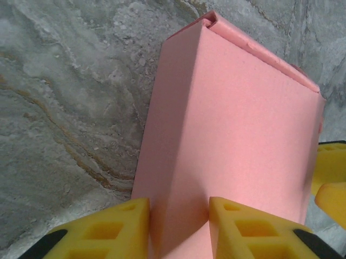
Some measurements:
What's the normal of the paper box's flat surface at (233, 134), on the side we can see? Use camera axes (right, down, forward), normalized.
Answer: x=0.54, y=0.05, z=-0.84
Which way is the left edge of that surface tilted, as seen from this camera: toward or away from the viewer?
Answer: Toward.
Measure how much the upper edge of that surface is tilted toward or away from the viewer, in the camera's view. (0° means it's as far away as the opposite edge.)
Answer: 6 deg toward.
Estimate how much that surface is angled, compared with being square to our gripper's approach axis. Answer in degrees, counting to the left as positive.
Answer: -36
